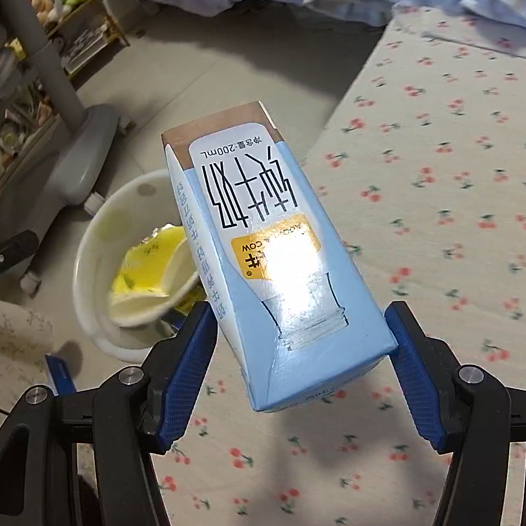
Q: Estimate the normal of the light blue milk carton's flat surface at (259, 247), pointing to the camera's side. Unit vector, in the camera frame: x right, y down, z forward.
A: [-0.02, -0.33, -0.94]
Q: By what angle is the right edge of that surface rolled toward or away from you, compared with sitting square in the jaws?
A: 5 degrees away
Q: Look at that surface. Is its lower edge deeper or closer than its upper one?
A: closer
